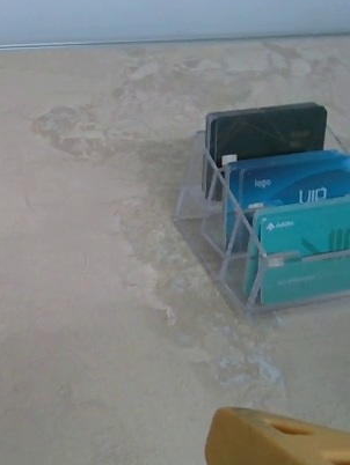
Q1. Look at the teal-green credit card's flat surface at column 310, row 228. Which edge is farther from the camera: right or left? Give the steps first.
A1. Normal (right, down, forward): [0.56, 0.10, -0.82]
Result: The right edge.

